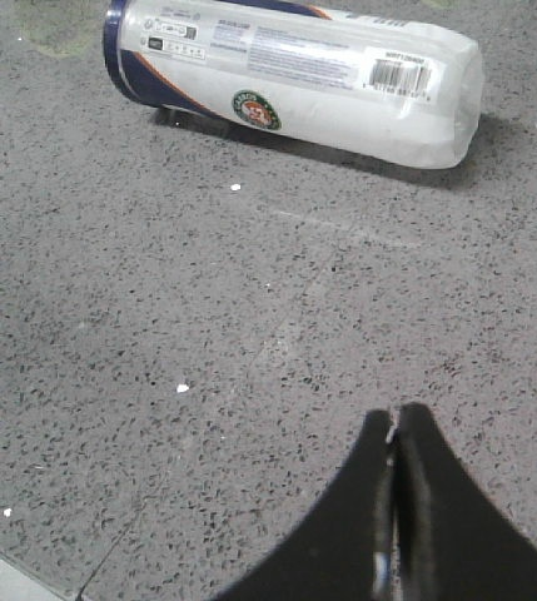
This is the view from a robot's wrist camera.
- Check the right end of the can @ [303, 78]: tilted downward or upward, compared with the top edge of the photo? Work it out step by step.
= Ends: right [481, 107]; left [103, 45]
Result: Downward.
